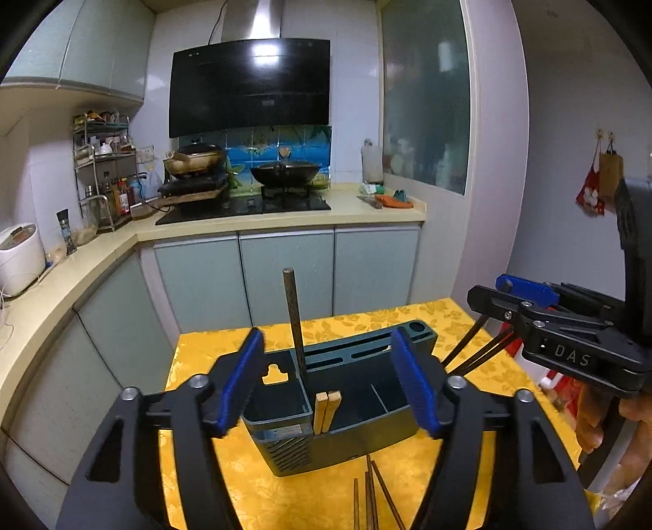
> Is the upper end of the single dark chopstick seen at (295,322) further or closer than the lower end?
closer
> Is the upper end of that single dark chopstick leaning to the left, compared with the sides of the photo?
yep
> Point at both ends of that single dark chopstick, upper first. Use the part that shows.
(287,268) and (304,375)
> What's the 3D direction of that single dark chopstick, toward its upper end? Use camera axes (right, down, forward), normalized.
x=-0.06, y=-0.93, z=-0.37
